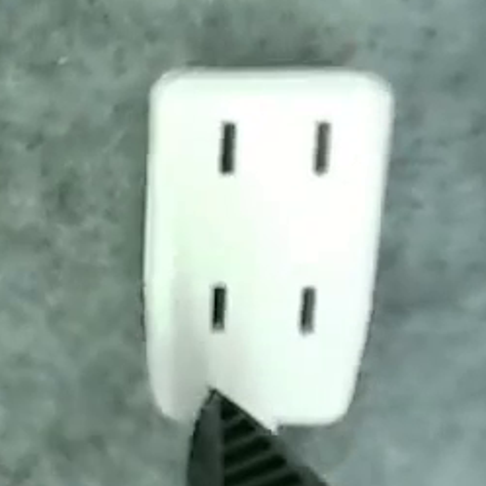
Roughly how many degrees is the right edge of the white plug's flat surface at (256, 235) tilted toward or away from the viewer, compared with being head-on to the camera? Away from the viewer by 10°.
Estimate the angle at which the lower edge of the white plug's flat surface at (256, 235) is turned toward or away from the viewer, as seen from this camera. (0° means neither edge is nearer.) Away from the viewer by 10°.
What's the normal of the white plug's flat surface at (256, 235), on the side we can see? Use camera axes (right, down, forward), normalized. [0.16, 0.17, -0.97]
